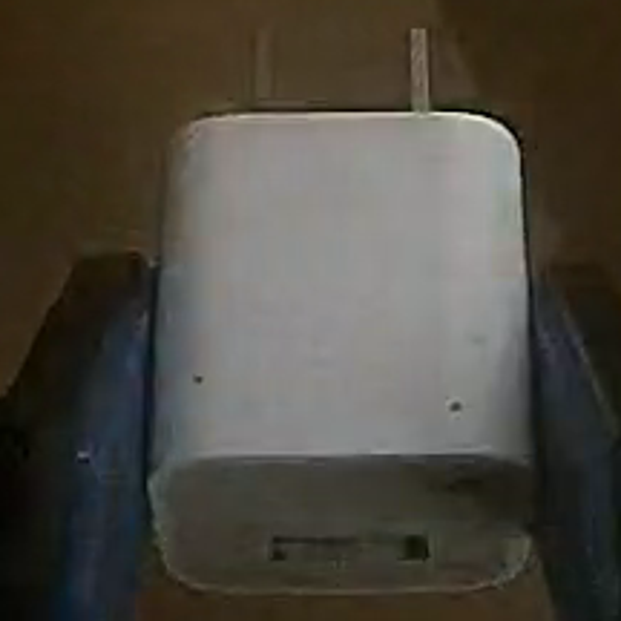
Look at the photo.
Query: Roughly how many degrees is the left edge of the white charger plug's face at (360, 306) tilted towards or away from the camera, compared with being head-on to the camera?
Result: towards the camera by 3 deg
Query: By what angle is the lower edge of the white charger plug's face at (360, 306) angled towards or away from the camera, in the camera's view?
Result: towards the camera by 26 deg
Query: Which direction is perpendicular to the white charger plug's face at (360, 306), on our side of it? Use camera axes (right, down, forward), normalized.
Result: (0.02, -0.43, -0.90)
